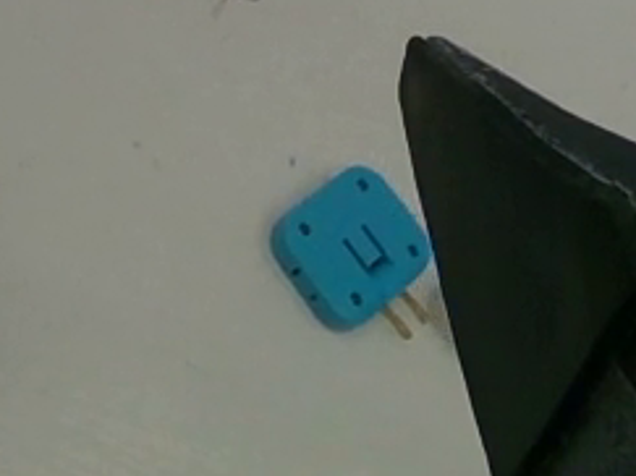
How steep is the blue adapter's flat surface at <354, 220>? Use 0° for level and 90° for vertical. 1°
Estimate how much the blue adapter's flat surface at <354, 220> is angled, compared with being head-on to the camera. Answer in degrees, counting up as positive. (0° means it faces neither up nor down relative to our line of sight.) 20
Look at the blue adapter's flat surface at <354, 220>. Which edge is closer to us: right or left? left
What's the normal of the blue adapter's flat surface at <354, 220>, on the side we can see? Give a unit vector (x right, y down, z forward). [0.42, -0.30, -0.86]
